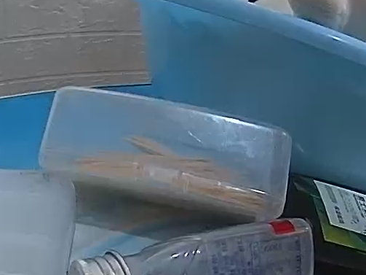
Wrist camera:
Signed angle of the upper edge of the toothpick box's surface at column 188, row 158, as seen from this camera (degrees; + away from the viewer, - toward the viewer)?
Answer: 10
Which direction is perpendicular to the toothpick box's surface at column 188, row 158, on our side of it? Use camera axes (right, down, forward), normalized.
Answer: [0.02, -0.23, -0.97]
